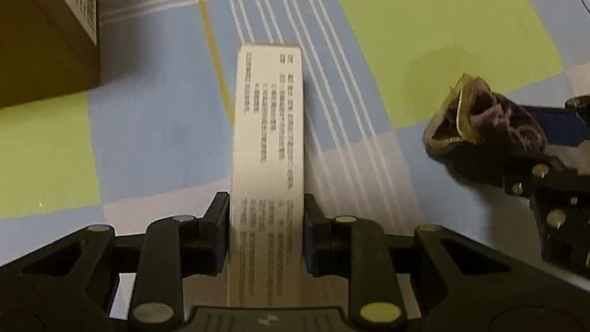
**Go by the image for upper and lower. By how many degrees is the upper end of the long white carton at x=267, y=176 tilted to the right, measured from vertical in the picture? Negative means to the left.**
2

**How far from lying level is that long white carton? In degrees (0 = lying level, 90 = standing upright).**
2°

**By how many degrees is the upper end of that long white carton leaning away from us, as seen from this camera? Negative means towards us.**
8

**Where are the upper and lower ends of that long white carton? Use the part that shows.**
x=271, y=44 and x=262, y=307

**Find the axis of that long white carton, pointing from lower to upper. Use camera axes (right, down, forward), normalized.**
x=0.02, y=-0.99, z=0.15

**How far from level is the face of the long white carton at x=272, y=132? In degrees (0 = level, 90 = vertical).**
2°

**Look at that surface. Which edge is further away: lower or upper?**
The upper edge

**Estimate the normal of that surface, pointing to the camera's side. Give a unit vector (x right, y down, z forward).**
x=0.16, y=-0.20, z=-0.97

